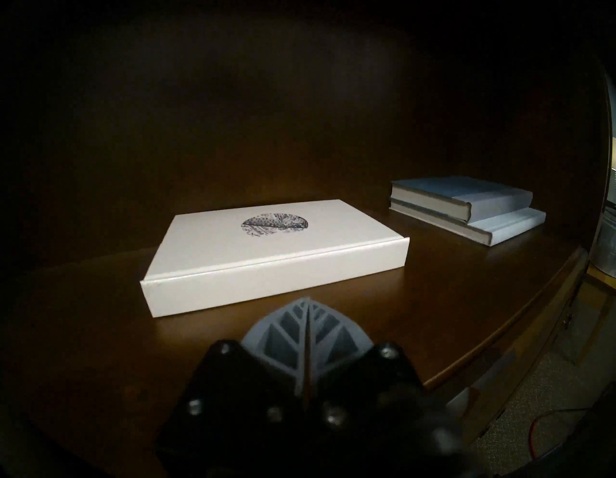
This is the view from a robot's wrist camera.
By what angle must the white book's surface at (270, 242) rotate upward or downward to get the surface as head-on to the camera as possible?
turn it 66° downward

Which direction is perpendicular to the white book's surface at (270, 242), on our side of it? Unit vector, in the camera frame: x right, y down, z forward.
(-0.01, -0.92, -0.39)

